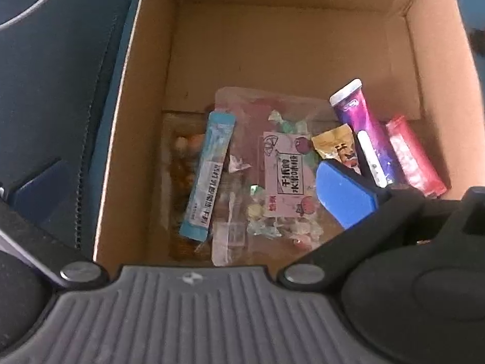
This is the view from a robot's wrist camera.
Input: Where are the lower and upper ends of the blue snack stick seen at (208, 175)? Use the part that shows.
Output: (192, 239) and (223, 111)
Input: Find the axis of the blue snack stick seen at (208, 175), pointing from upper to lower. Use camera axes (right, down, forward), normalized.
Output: [-0.22, 0.97, -0.10]
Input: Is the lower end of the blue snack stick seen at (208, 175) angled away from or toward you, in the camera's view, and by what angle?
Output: 5° toward me
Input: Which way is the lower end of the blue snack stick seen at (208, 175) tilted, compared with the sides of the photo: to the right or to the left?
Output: to the left
